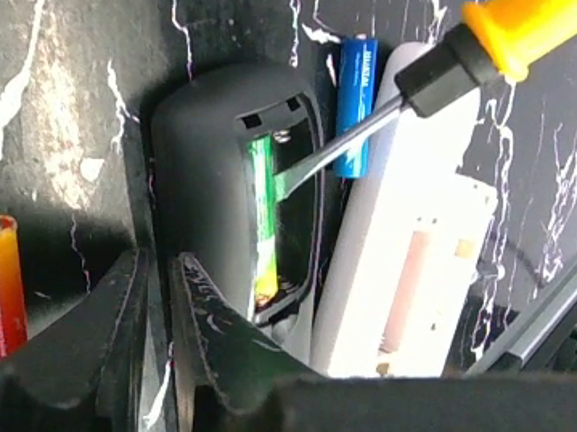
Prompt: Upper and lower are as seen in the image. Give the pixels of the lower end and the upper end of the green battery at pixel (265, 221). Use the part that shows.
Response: (268, 305) and (262, 137)

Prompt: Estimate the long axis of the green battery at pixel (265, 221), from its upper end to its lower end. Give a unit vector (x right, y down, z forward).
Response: (0.01, 0.90, 0.43)

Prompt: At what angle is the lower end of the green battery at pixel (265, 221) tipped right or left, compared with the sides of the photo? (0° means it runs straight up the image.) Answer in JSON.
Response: {"direction": "right", "degrees": 2}

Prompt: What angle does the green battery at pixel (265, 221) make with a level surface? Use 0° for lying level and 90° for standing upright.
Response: 1 degree.

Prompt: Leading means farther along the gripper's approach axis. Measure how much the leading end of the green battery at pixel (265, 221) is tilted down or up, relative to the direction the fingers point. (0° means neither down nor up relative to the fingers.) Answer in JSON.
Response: {"direction": "up", "degrees": 63}

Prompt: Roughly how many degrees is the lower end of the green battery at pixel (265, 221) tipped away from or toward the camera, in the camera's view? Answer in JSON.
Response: {"direction": "away", "degrees": 26}

